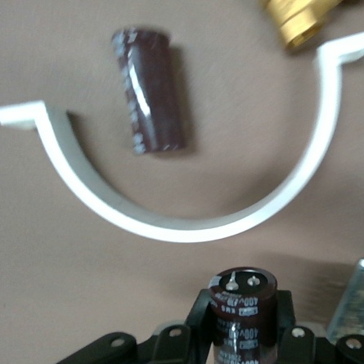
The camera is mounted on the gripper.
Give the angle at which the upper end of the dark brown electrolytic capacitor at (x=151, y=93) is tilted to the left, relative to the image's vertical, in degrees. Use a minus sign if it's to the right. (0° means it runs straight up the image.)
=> 10
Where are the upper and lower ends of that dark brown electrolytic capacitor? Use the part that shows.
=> (x=140, y=27) and (x=162, y=151)
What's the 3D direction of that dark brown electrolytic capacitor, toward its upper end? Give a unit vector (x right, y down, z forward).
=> [-0.16, -0.99, -0.05]
